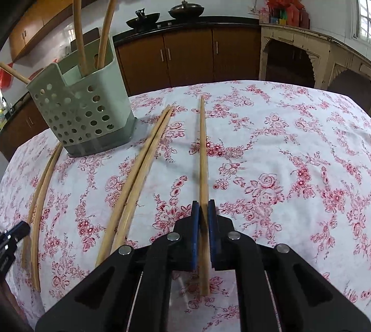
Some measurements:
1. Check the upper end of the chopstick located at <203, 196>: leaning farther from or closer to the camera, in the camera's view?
Farther
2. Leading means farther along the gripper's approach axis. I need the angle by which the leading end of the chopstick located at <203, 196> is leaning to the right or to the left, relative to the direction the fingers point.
Left by 1°
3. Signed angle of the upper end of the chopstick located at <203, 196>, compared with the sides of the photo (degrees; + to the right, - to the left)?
-1
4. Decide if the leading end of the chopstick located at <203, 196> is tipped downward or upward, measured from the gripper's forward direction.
Up
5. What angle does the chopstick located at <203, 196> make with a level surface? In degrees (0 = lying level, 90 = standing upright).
1°
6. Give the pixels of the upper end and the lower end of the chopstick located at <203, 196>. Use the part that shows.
<202, 95> and <205, 295>
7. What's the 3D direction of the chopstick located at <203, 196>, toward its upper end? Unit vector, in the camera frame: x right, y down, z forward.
[0.06, -0.77, 0.63]
